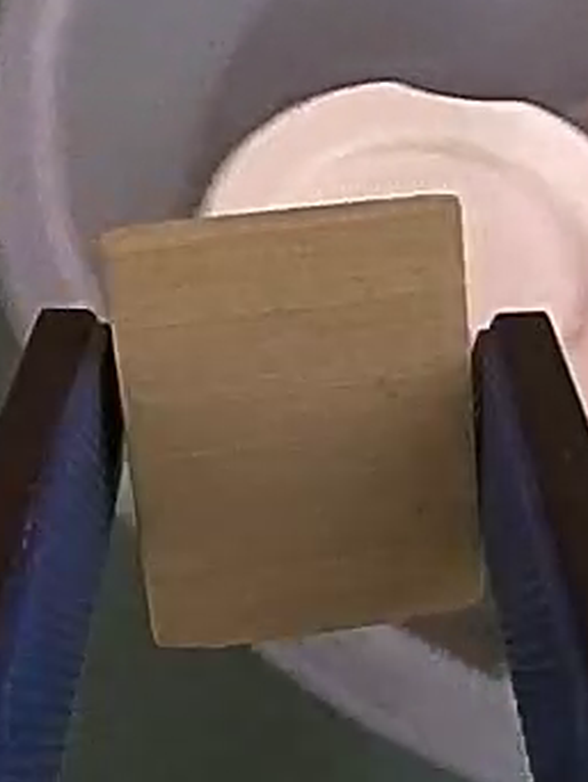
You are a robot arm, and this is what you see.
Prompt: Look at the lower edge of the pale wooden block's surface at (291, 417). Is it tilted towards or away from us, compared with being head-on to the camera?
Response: away from us

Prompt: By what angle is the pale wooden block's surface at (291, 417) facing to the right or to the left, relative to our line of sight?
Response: to the right by 4°

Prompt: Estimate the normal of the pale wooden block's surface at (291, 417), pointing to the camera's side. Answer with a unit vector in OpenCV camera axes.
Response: [0.07, 0.33, -0.94]

